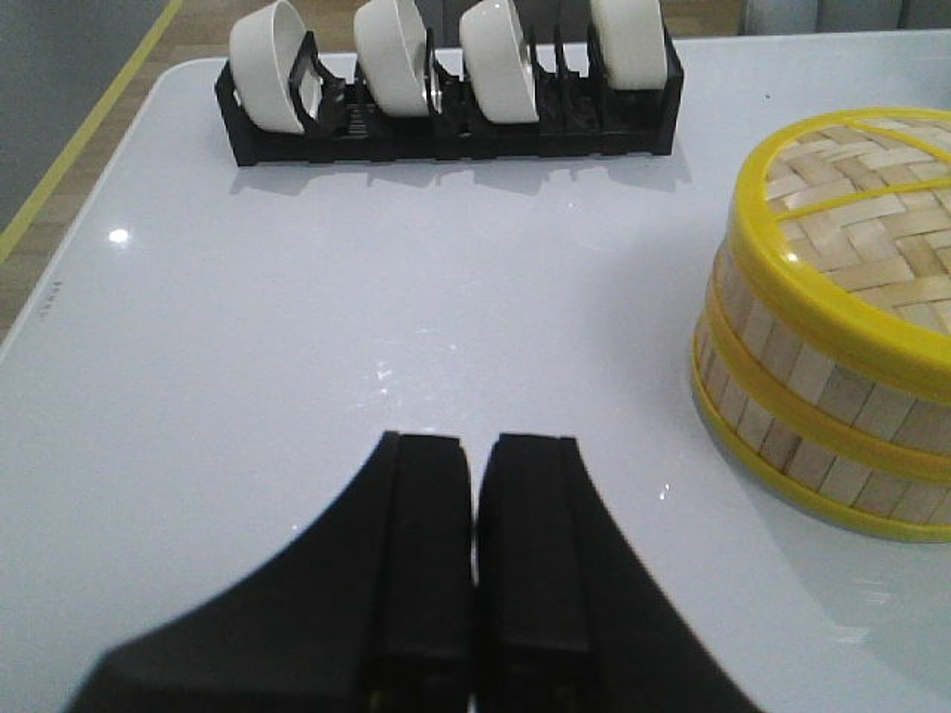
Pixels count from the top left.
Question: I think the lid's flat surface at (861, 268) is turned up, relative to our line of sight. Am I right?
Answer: yes

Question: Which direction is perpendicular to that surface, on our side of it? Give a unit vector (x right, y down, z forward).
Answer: (-0.27, -0.54, -0.80)

